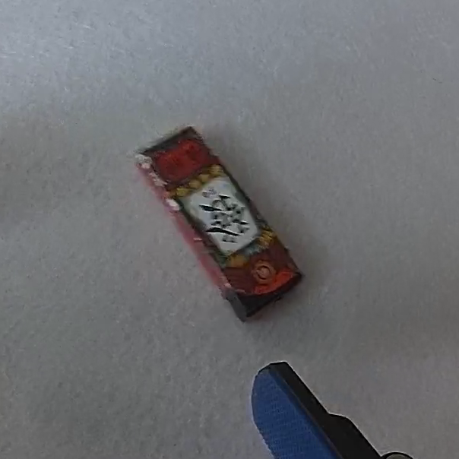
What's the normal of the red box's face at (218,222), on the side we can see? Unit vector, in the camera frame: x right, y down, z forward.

x=0.18, y=-0.35, z=-0.92

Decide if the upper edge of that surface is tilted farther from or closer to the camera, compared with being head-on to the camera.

Farther.

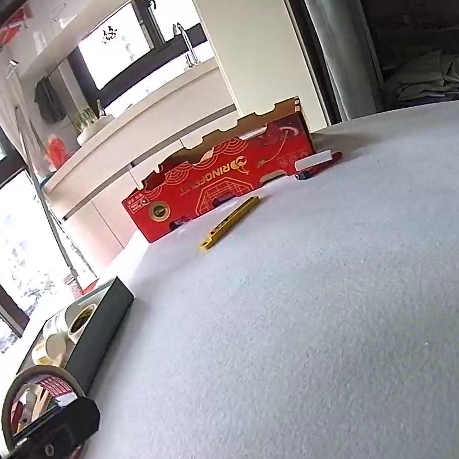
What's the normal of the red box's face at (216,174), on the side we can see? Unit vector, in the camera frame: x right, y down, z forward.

x=-0.10, y=0.47, z=-0.88

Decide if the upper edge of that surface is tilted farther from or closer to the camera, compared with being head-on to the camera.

Closer.

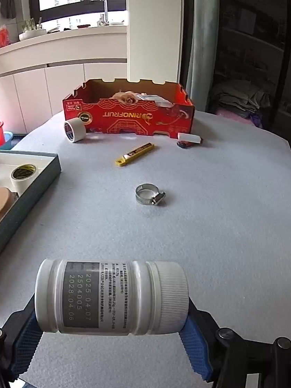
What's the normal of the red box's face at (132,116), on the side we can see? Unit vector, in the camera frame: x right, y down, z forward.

x=-0.03, y=0.68, z=-0.73

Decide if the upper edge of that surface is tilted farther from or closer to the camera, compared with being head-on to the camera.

Closer.

